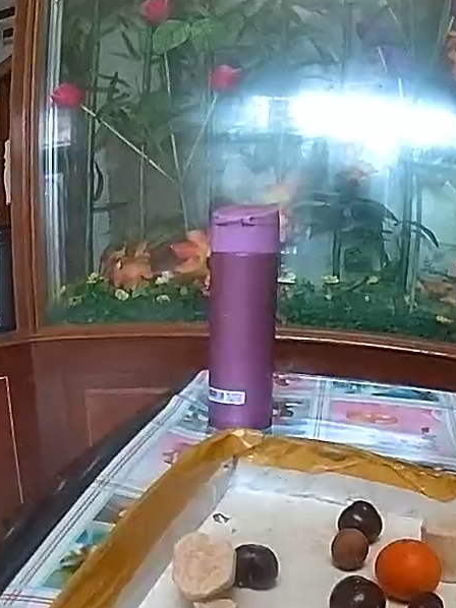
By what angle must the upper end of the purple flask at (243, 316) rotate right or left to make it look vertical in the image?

turn it 2 deg left

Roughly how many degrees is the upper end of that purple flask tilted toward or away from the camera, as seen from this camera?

6 deg toward

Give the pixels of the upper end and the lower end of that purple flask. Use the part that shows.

(248, 202) and (238, 431)

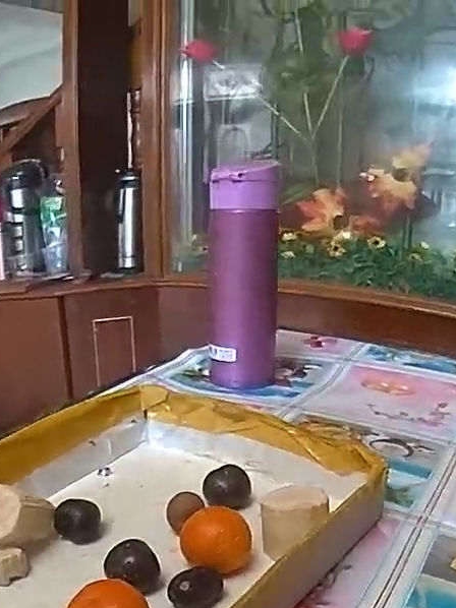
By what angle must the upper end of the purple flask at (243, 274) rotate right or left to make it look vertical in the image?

turn it 1 deg left

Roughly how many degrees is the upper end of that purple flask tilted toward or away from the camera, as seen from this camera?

6 deg toward

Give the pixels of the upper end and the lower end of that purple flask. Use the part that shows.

(244, 161) and (242, 388)

